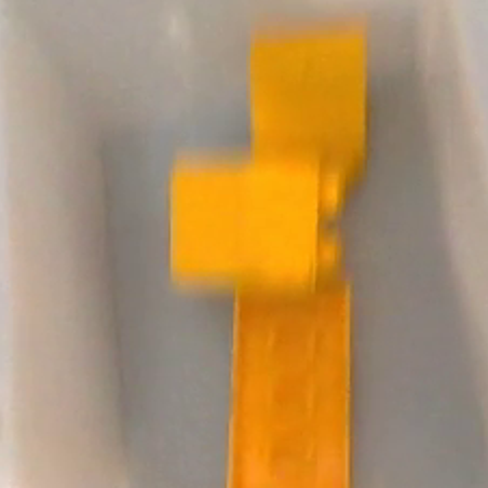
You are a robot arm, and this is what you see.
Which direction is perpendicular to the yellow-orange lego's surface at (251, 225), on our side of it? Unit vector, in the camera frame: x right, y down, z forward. [-0.08, -0.08, -0.99]
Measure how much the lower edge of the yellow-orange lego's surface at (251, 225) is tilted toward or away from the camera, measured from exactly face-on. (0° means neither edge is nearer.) 6° toward the camera
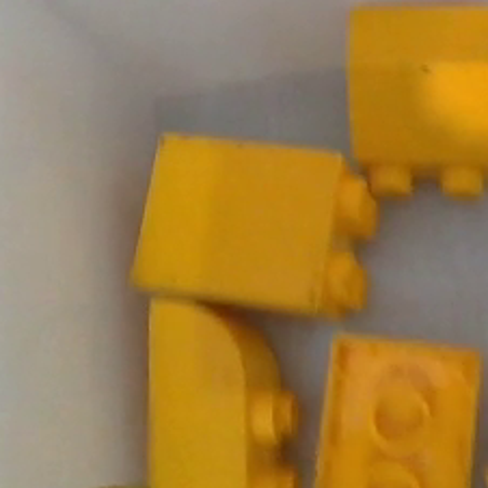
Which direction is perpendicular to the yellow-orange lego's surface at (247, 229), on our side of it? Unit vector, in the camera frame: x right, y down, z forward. [-0.25, -0.21, -0.95]
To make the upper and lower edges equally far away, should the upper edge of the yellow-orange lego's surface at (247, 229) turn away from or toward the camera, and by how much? turn it 14° toward the camera
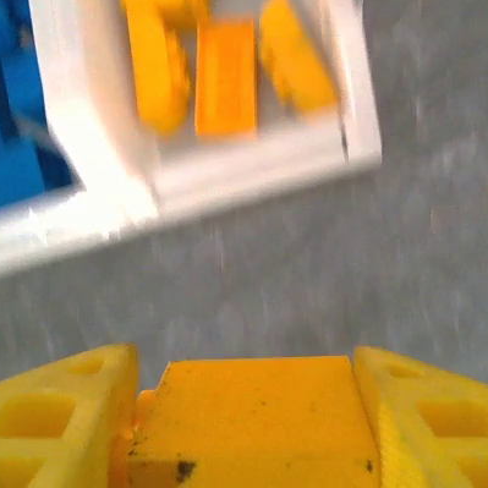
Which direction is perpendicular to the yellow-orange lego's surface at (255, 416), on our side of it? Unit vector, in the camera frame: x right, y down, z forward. [-0.05, -0.94, -0.33]
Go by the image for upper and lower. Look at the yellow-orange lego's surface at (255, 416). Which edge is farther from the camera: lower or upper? the upper edge
